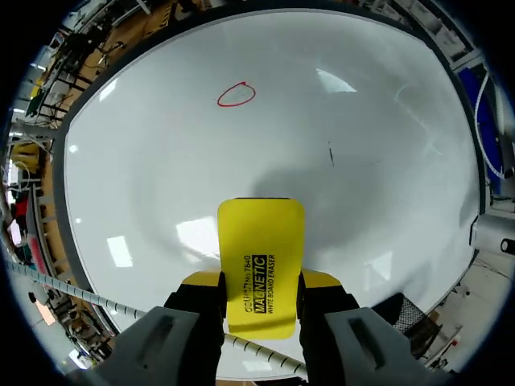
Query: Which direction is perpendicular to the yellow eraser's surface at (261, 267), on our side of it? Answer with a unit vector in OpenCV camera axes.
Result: (-0.05, -0.03, -1.00)
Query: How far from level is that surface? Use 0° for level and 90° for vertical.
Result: 4 degrees
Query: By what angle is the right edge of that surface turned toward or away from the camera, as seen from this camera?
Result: Toward the camera by 1 degree
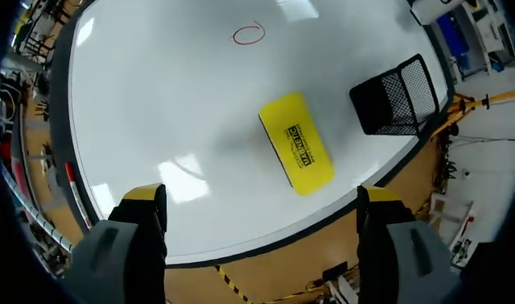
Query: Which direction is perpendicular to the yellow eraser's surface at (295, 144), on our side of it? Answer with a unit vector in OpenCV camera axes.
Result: (0.06, 0.10, -0.99)
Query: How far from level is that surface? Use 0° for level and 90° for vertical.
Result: 1 degree
